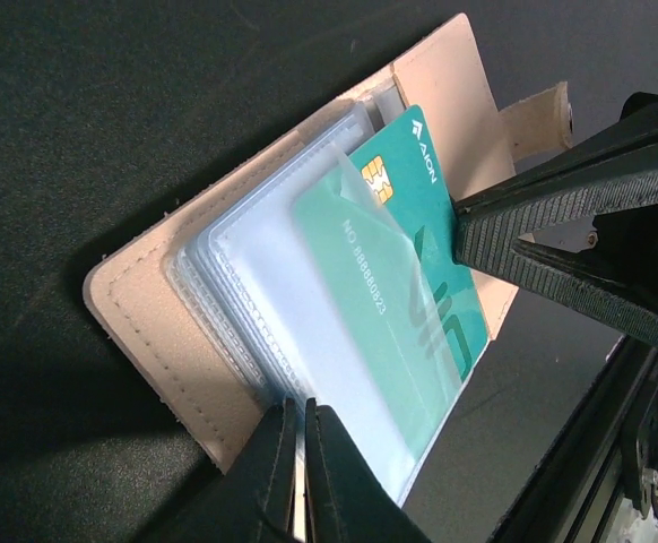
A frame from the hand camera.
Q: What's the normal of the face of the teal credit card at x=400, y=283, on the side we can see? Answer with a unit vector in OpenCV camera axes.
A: x=0.72, y=0.03, z=-0.69
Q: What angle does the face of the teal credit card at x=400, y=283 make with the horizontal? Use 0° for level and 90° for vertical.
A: 3°
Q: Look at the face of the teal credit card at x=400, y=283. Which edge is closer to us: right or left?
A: The left edge
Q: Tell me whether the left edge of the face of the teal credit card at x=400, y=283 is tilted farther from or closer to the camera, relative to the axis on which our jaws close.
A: Closer to the camera
